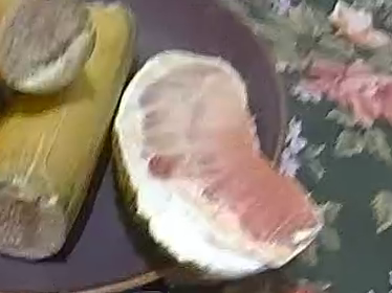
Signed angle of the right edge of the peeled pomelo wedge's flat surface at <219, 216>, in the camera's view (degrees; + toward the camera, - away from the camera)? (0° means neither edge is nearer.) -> -6
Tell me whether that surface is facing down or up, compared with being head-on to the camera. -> up
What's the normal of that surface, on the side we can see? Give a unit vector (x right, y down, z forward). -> (0.04, -0.71, -0.70)
